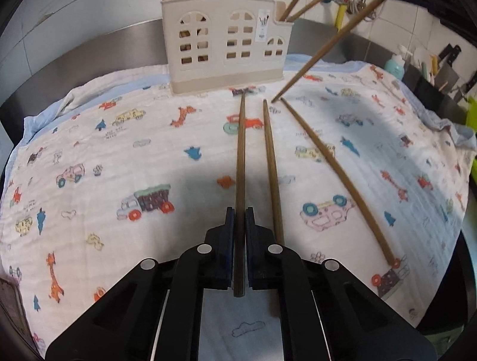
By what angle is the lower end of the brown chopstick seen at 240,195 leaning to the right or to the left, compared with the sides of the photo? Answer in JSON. {"direction": "left", "degrees": 1}
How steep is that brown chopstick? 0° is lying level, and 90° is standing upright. 2 degrees
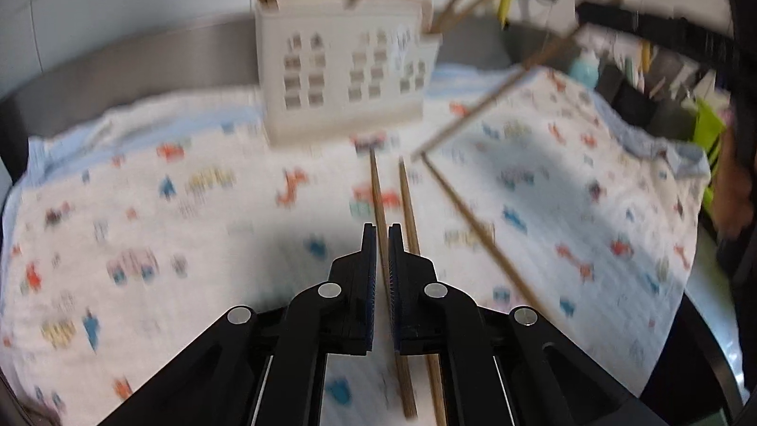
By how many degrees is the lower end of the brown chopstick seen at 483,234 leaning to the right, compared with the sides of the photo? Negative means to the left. 37
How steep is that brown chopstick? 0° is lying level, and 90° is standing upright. 0 degrees
